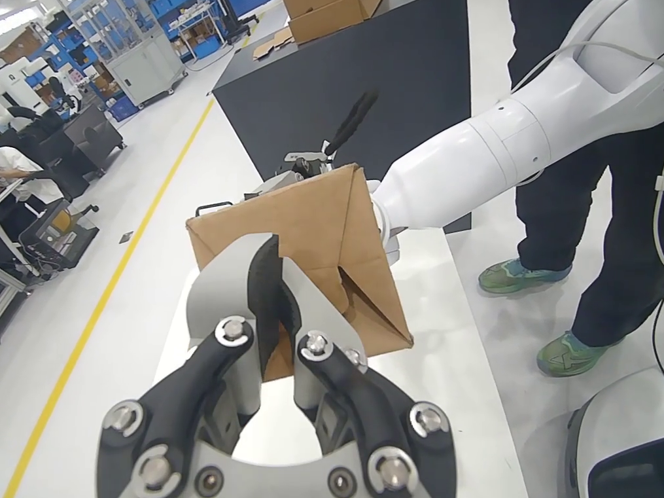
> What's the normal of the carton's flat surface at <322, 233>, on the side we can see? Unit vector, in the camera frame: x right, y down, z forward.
(0.00, 0.10, -0.99)
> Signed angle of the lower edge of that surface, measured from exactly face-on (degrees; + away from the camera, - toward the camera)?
3
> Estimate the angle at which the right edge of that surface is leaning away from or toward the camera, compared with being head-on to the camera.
2° toward
